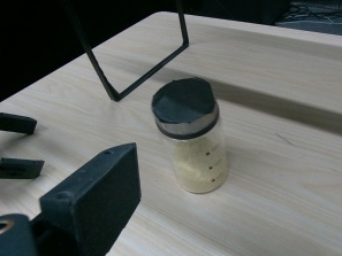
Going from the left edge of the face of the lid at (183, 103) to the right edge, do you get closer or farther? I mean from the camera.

Closer

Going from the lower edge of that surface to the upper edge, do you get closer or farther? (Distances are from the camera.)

Farther

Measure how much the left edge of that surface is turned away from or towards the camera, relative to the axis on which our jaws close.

Away by 3°

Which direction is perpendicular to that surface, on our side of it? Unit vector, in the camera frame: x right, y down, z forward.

[-0.21, -0.66, -0.72]

